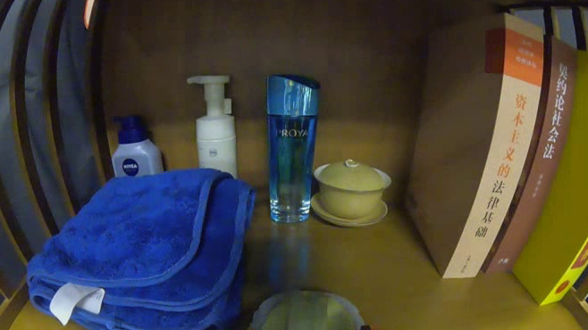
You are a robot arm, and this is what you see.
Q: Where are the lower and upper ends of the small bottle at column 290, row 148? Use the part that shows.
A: column 290, row 222 and column 291, row 75
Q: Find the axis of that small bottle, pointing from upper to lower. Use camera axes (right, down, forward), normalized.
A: (-0.01, 0.94, 0.34)
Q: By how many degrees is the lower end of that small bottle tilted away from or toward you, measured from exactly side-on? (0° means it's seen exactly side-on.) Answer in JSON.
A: {"direction": "away", "degrees": 17}
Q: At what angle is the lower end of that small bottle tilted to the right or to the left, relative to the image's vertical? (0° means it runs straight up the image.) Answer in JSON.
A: {"direction": "none", "degrees": 0}
